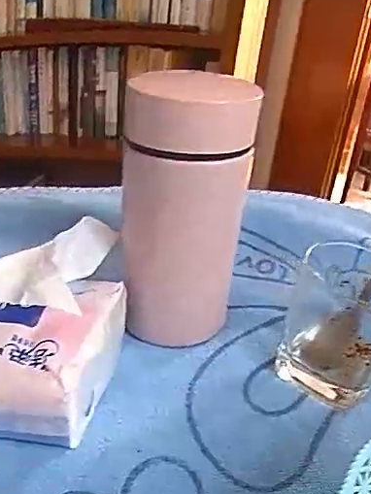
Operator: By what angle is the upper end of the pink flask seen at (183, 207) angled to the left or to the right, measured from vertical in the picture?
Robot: 3° right
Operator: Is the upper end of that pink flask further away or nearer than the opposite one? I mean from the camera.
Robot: nearer
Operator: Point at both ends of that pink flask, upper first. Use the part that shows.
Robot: (192, 70) and (178, 348)
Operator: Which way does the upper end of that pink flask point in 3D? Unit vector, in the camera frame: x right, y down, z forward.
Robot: [0.03, -0.83, -0.55]
